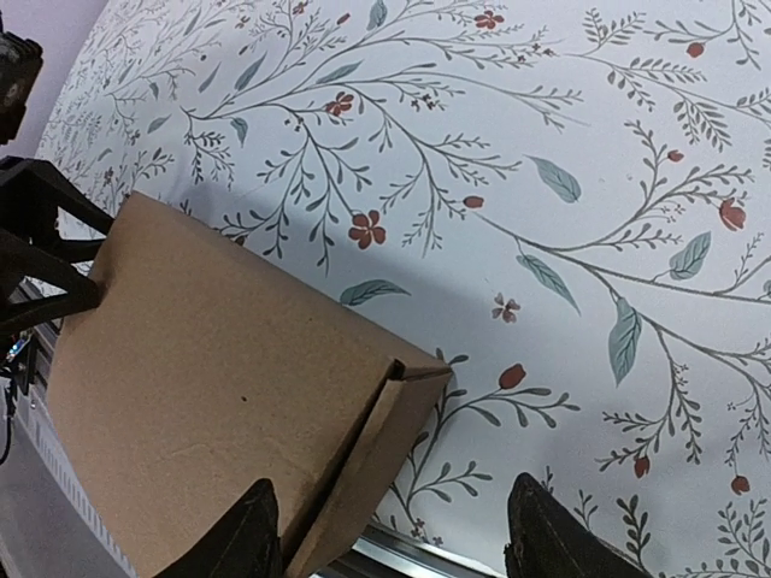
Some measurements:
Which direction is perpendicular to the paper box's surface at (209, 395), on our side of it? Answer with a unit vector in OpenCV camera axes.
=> (-0.36, -0.23, -0.90)
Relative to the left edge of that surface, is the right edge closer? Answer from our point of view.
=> Yes
